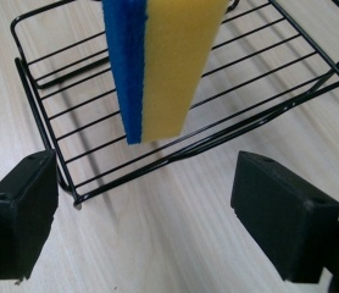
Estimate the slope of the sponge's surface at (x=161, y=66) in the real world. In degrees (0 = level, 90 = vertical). 89°
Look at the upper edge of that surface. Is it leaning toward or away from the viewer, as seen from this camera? toward
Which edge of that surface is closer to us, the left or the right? left
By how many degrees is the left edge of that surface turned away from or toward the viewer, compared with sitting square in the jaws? toward by 8°
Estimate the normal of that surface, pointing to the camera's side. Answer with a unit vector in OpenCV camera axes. (0.21, 0.91, -0.35)
